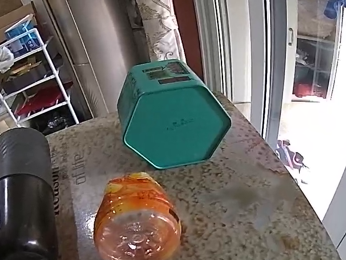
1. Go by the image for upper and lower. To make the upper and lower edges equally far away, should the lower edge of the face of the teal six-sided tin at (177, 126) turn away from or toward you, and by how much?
turn it toward me by 31 degrees
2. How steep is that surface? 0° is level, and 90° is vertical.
90 degrees
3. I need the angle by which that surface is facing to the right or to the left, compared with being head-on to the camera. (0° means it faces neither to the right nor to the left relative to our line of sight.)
right by 15 degrees
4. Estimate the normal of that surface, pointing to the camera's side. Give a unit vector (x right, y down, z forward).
x=0.22, y=0.51, z=-0.83
